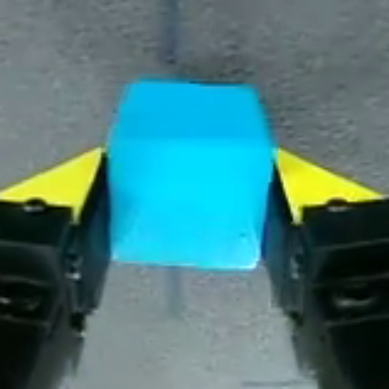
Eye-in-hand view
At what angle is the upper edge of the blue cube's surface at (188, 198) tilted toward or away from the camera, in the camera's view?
27° toward the camera
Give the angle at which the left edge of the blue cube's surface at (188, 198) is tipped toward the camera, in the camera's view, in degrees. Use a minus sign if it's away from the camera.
-3
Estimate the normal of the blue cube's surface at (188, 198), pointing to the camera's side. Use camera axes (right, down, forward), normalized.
x=-0.03, y=0.44, z=-0.90
